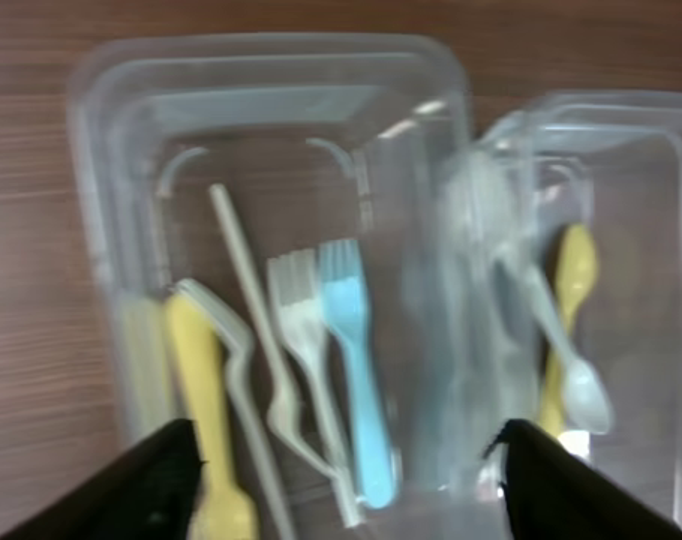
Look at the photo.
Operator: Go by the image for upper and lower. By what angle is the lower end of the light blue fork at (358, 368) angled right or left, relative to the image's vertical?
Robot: right by 10 degrees
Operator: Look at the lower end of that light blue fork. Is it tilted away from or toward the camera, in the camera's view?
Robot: away
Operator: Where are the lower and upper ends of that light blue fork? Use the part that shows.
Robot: (381, 507) and (336, 241)
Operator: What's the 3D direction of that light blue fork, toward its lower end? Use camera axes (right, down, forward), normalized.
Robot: (0.17, 0.98, 0.12)
